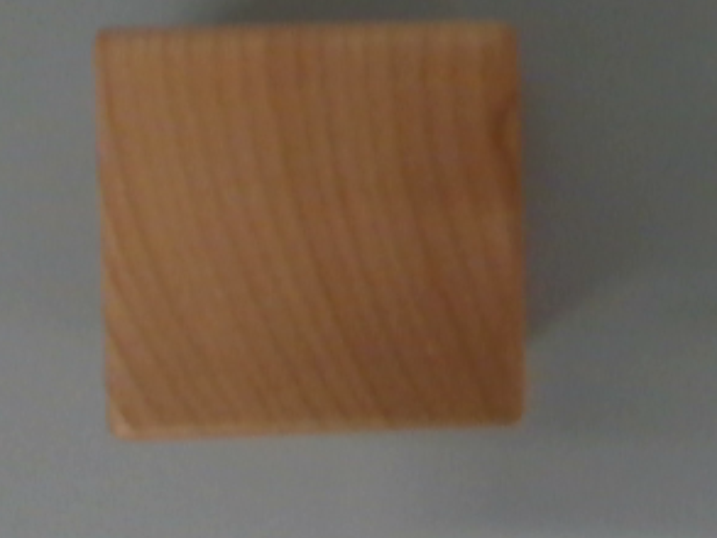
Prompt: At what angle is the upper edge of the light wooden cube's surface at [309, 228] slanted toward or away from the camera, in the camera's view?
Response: Toward by 2 deg

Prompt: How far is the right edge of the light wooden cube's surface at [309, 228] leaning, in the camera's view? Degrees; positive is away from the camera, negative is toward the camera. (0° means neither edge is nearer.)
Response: -3

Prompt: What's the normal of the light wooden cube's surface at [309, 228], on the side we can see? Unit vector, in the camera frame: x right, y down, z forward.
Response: [-0.02, 0.06, -1.00]

